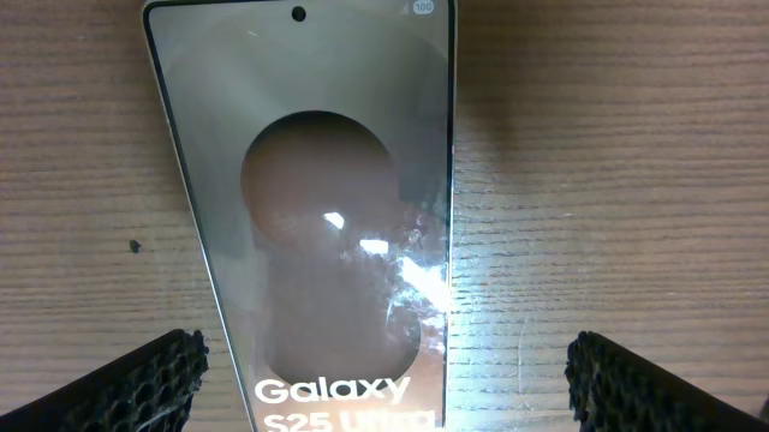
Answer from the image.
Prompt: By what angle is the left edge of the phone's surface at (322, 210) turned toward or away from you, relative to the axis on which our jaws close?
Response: Toward by 2°.

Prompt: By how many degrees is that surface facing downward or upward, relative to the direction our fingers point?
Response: Up by 2°.

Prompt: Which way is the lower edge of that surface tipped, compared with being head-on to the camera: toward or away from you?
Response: Away.

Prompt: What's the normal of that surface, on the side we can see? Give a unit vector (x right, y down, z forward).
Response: (0.03, 0.40, -0.91)

